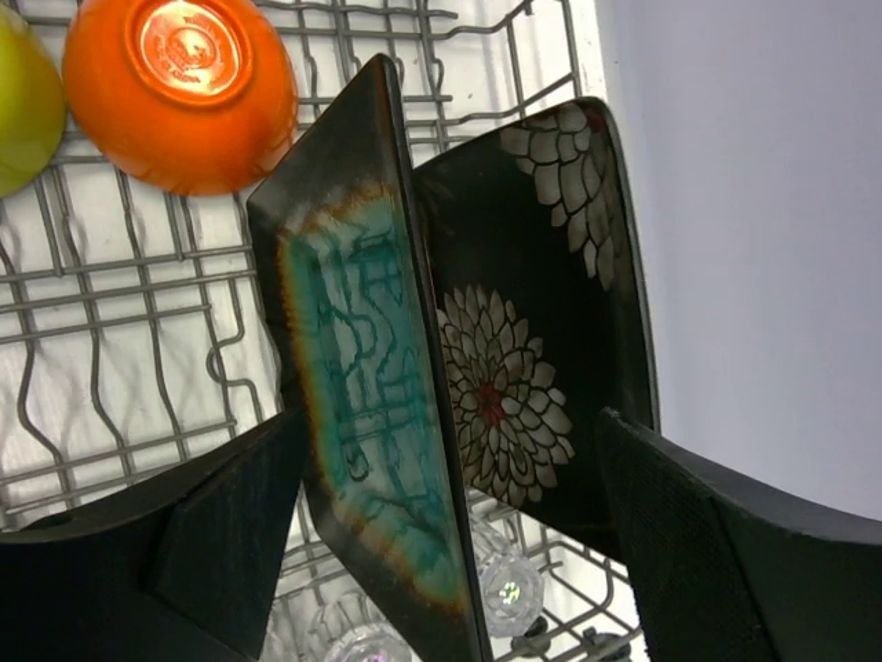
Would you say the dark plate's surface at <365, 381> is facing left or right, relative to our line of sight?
Left
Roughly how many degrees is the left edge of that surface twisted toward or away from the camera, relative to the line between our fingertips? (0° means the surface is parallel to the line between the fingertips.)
Away by 57°
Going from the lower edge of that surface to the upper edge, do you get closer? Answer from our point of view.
Yes
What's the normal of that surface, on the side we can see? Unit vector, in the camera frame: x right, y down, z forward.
x=-0.85, y=0.22, z=-0.49
